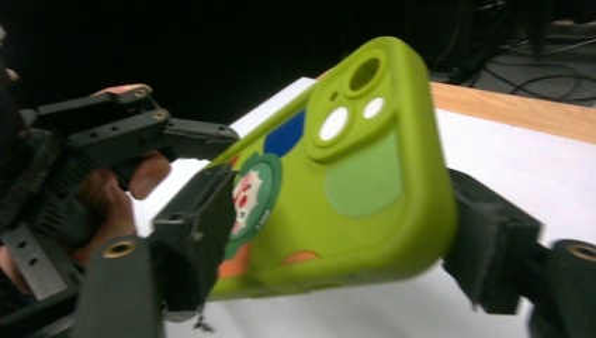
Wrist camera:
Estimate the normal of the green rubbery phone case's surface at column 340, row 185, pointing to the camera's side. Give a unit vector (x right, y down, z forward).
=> x=-0.75, y=-0.39, z=-0.54
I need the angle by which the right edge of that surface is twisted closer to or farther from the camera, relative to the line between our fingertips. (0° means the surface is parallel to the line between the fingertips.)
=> 49° closer
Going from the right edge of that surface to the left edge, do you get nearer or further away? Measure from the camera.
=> further away
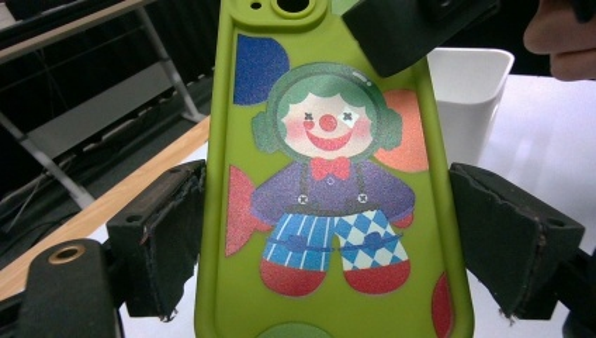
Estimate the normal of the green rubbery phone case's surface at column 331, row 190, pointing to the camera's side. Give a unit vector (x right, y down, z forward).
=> x=0.01, y=-0.31, z=-0.95
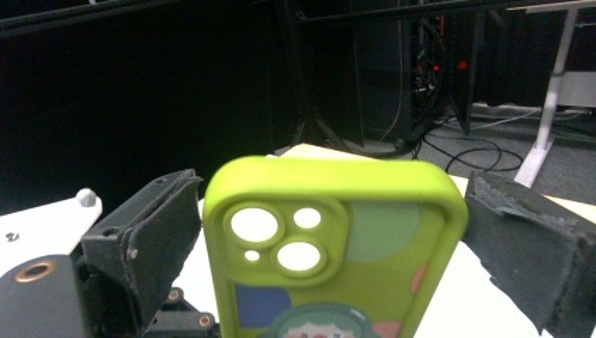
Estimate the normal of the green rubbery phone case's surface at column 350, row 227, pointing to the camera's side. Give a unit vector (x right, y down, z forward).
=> x=0.04, y=0.55, z=-0.83
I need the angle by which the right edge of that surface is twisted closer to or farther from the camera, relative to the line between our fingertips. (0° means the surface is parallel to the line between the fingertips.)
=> 2° farther
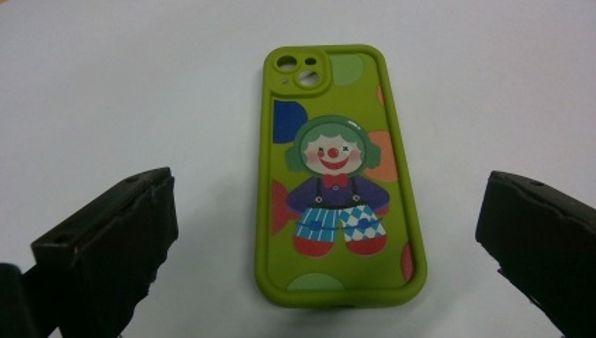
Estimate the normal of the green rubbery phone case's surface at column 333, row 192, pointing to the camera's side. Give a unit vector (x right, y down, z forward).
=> x=-0.03, y=-0.45, z=-0.89
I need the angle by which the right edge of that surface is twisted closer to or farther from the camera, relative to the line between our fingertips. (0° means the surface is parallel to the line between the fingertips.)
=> 1° closer
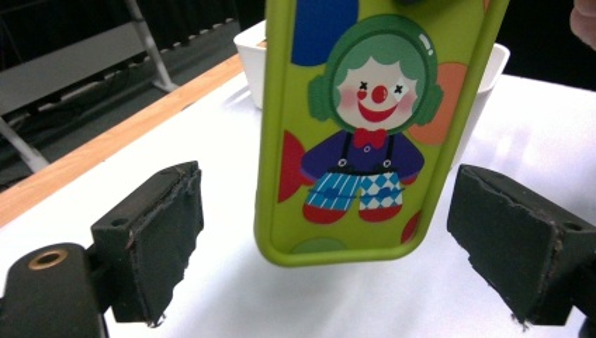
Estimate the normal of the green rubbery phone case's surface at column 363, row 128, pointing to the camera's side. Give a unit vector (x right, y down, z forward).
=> x=0.18, y=0.42, z=-0.89
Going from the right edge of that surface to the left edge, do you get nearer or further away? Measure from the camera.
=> nearer
